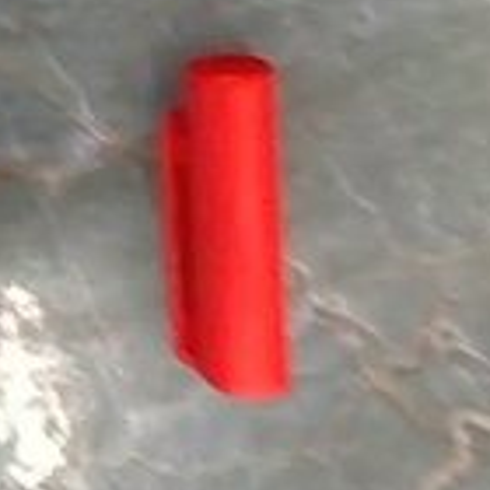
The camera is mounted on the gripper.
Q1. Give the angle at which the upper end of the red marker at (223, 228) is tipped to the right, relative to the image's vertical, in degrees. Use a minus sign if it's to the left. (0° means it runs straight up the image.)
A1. -4

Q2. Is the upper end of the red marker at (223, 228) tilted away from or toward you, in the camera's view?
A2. Toward.

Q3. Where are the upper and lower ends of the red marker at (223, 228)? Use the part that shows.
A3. (210, 54) and (235, 399)

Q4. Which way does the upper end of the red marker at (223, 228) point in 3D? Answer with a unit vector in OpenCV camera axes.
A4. (-0.06, -0.95, -0.31)

